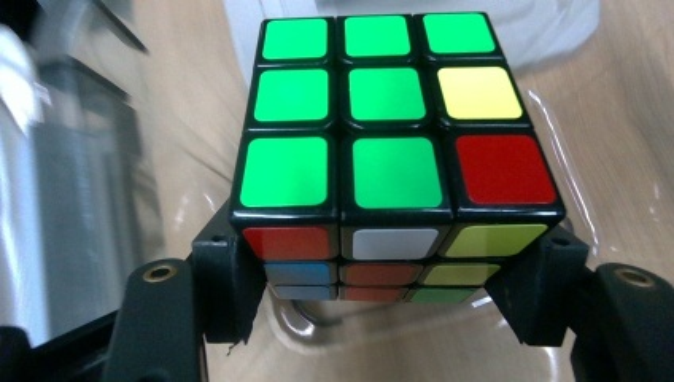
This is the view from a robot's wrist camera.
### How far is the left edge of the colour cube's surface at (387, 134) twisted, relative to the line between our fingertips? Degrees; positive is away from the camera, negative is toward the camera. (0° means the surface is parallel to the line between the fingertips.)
3

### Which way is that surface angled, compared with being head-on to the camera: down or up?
Up

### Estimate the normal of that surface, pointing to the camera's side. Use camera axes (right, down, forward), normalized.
(-0.04, -0.44, -0.90)

